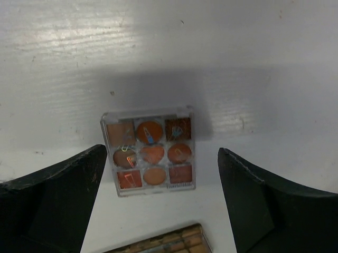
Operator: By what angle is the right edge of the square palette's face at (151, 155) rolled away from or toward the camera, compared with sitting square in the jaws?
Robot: 4 degrees away
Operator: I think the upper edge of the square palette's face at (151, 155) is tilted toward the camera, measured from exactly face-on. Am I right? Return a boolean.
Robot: True
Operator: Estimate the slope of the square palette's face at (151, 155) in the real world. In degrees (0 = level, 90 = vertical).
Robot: 1 degree
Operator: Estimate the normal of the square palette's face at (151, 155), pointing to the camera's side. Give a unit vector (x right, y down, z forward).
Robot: (0.06, 0.41, -0.91)
